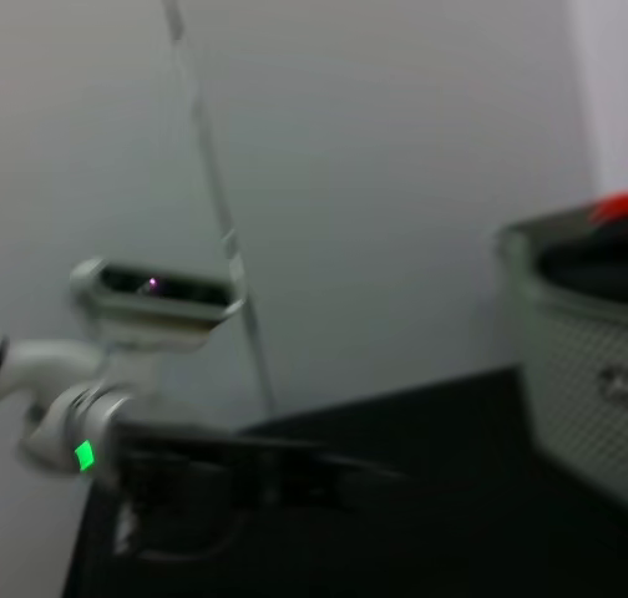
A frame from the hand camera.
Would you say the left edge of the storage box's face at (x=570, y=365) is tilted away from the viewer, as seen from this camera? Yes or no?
yes
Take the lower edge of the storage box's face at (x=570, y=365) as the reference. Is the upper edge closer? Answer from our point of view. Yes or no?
yes
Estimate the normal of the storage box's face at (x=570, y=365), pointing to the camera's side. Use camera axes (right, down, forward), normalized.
(-0.93, 0.30, -0.21)
